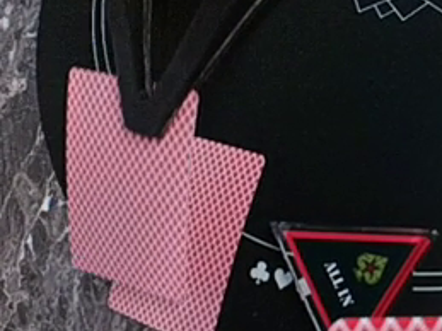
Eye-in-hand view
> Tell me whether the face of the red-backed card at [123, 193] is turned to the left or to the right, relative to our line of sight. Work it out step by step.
Normal (right, down, forward): [-0.48, 0.22, -0.85]
Result: left
